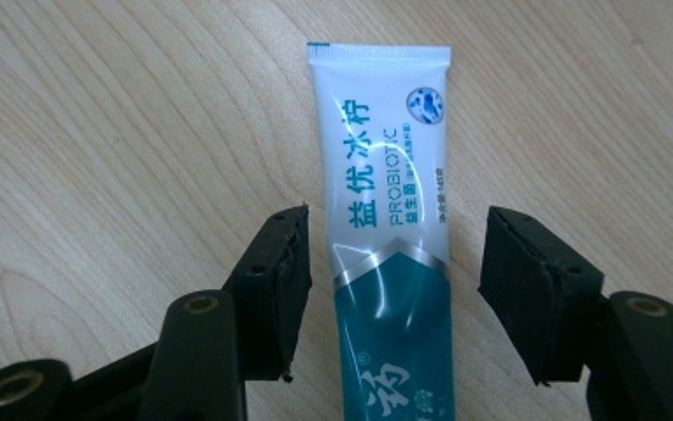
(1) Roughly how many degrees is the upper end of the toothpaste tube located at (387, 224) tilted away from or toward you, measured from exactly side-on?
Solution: 8° away from me
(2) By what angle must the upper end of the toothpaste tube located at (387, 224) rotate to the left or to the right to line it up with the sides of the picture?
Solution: Turn it 3° to the right
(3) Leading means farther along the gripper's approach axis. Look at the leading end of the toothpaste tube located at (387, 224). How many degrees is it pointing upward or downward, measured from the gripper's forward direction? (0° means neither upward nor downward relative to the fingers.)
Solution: 63° upward
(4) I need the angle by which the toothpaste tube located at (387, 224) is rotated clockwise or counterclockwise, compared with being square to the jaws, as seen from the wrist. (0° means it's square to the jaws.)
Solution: 3° counterclockwise
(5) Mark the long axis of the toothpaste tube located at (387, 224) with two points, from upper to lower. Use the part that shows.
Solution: (377, 37) and (397, 419)
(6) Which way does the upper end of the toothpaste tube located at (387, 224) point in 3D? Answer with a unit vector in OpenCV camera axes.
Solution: x=-0.03, y=-0.99, z=0.15
